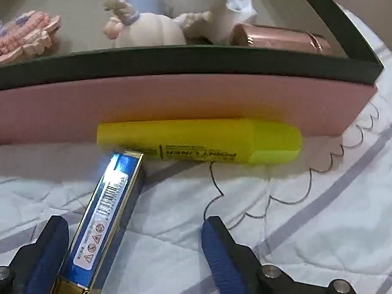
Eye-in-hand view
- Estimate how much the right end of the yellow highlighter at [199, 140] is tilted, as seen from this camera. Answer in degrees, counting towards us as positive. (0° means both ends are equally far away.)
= -8
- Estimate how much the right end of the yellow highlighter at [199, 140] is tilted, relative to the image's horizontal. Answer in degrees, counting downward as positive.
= 3
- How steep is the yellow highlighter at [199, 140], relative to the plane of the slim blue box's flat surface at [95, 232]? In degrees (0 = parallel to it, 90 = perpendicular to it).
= 3 deg.
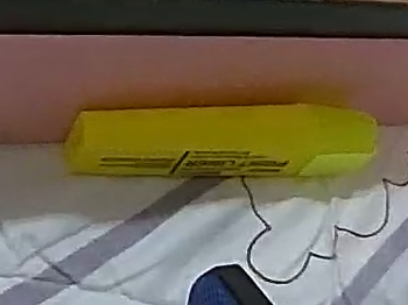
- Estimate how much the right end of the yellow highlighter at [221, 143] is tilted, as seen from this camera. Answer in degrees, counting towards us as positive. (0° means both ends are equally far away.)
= -31
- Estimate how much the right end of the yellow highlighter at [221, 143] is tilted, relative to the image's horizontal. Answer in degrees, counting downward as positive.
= -1
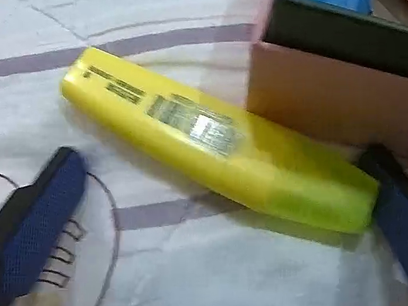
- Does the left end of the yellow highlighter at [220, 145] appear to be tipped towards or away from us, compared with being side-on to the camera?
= Away.
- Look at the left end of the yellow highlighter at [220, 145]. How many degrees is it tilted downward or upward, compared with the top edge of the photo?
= Up by 27 deg.
